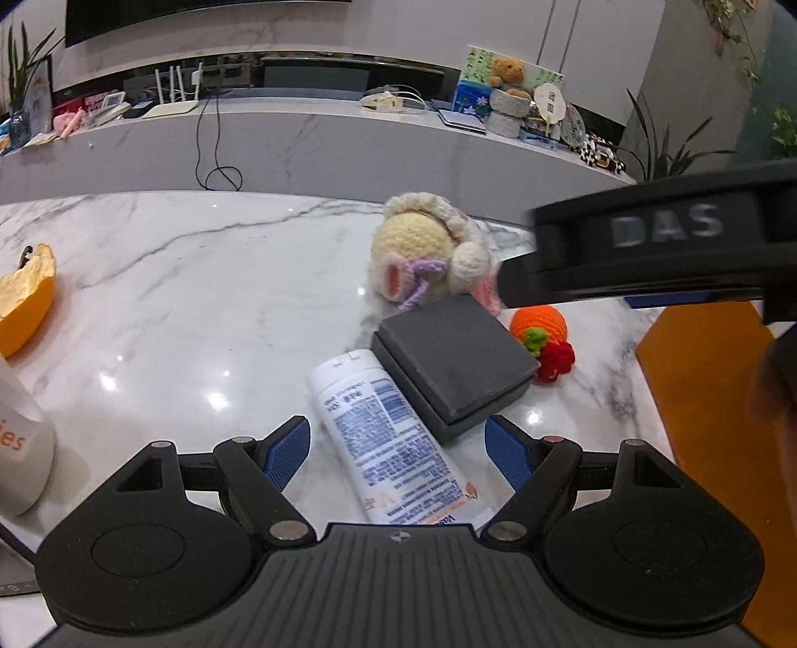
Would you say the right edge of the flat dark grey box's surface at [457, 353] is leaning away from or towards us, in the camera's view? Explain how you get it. Normal (right, down, forward): x=0.17, y=-0.70, z=-0.70
Result: away
